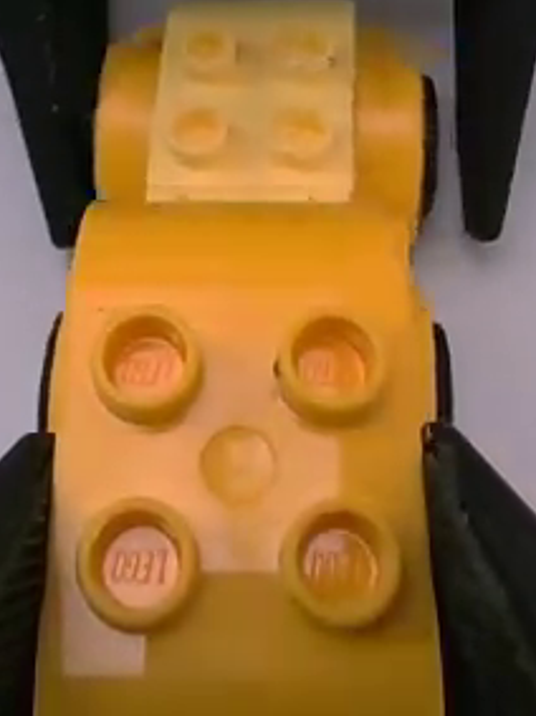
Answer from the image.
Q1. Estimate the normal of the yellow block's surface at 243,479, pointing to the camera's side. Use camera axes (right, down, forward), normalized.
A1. x=0.02, y=-0.27, z=-0.96

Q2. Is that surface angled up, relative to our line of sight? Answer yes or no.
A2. yes

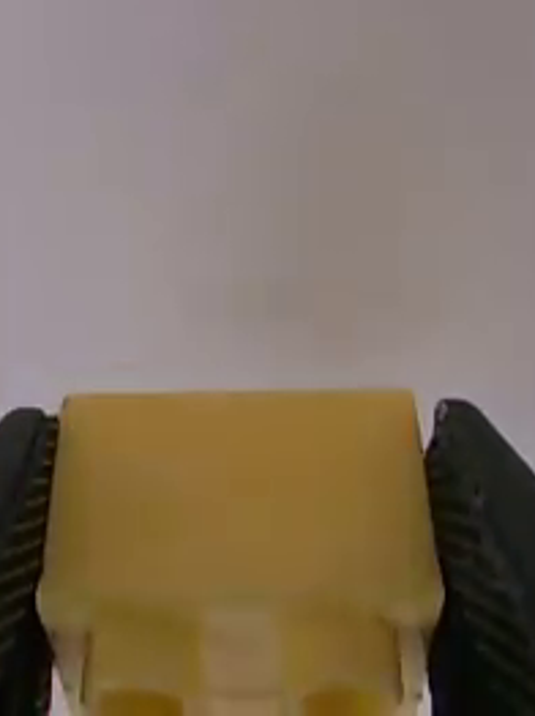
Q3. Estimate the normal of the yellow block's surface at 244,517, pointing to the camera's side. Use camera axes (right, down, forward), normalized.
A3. x=0.00, y=-0.53, z=-0.85

